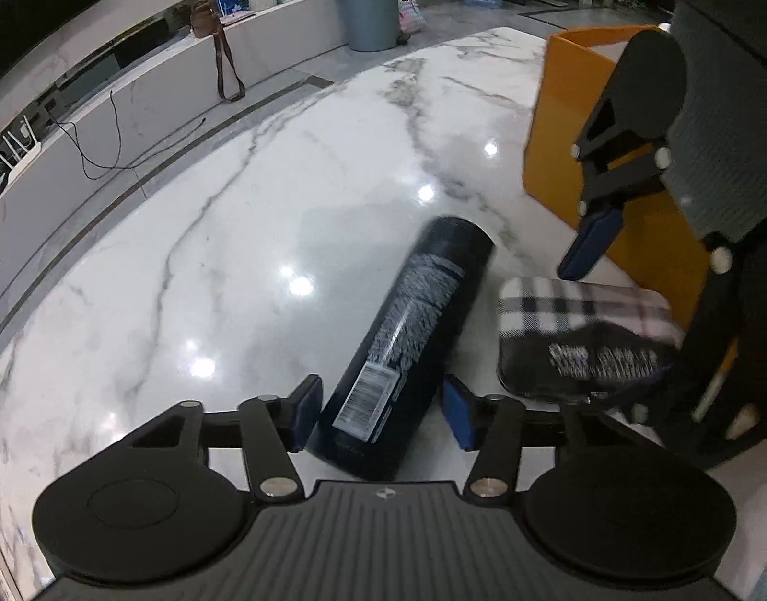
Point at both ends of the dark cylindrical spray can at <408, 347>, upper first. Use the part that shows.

<468, 220> and <343, 471>

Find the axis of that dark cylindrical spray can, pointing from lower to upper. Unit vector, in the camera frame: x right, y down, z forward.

[0.44, -0.80, 0.41]

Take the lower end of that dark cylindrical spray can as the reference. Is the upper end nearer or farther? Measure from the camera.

Farther.

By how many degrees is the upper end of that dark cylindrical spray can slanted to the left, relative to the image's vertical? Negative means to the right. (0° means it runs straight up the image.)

-27

